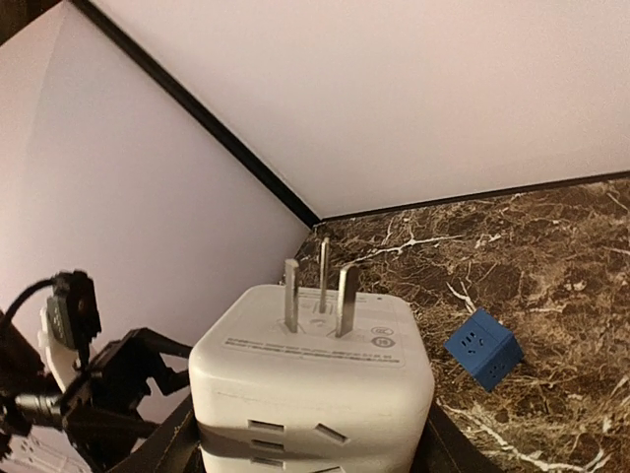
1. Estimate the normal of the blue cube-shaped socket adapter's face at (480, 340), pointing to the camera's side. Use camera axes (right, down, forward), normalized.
[-0.65, -0.63, -0.43]
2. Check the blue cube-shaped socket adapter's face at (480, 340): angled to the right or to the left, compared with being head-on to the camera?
left
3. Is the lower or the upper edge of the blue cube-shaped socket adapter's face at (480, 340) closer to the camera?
lower
